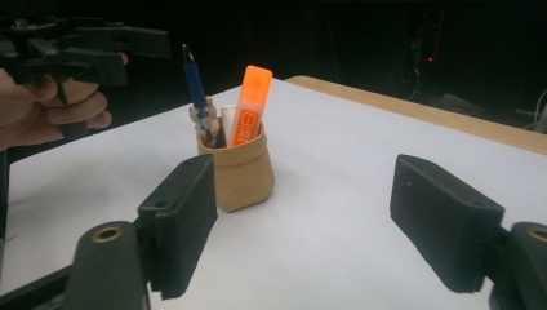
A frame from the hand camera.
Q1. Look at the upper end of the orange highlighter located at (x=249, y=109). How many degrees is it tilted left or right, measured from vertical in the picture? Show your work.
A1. Ends: upper (x=261, y=68); lower (x=238, y=149)
Result: 16 degrees right

